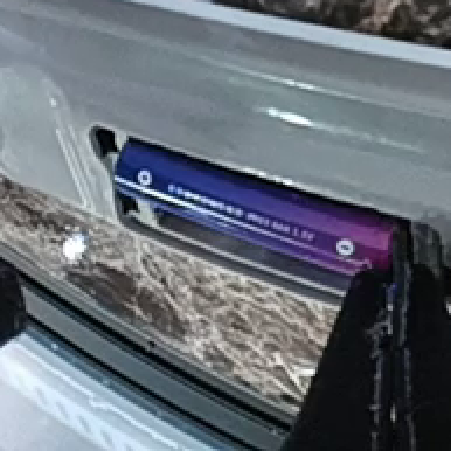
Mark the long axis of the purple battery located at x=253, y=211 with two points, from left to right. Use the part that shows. x=116, y=162 and x=392, y=253
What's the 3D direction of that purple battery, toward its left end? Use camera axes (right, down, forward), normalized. [-0.87, -0.30, 0.38]
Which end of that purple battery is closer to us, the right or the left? the right end
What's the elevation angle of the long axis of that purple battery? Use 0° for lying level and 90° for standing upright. 4°
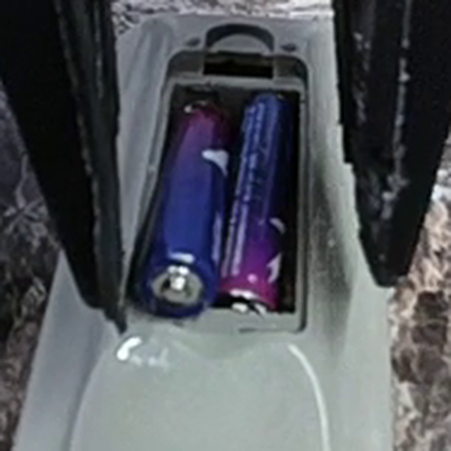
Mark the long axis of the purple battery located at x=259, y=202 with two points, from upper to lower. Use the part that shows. x=270, y=95 and x=247, y=309
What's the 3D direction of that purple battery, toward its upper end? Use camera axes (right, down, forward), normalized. [0.11, -0.77, 0.62]
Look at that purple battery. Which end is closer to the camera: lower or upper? the lower end
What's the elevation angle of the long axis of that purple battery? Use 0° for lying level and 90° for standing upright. 2°
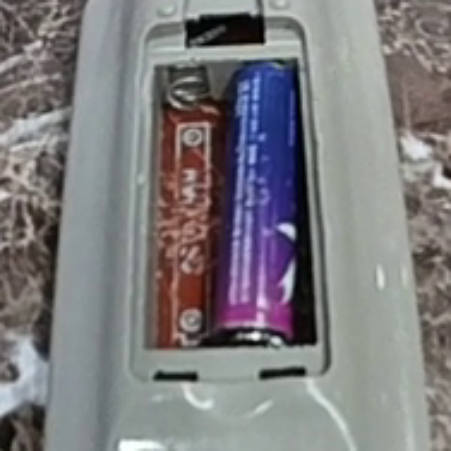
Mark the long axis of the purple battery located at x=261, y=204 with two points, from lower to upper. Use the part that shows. x=251, y=346 and x=269, y=63
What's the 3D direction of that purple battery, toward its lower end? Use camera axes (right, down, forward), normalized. [-0.08, 0.85, -0.51]
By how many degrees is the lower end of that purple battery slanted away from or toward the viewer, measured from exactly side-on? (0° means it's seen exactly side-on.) toward the viewer by 34°
